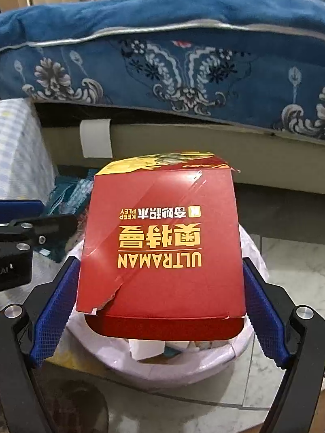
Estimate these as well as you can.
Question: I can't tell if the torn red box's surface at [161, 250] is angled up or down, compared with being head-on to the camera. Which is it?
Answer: Up

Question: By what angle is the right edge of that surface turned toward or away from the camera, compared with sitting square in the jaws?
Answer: 8 deg toward the camera

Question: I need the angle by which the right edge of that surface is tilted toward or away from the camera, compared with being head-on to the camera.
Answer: 8 deg toward the camera

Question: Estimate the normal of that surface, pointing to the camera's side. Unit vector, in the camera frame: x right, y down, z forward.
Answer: x=-0.13, y=-0.41, z=-0.91

